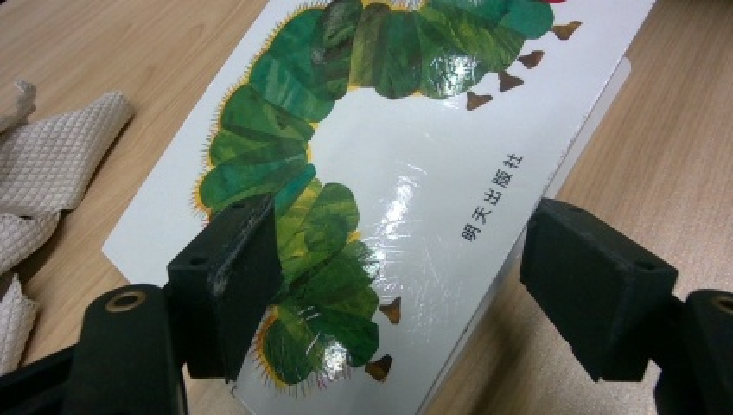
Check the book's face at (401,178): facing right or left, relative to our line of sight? Left.
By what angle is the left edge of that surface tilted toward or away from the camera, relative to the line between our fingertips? Away by 16°.
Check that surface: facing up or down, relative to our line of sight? Up.
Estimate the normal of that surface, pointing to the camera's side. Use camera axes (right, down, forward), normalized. [-0.27, -0.29, -0.92]
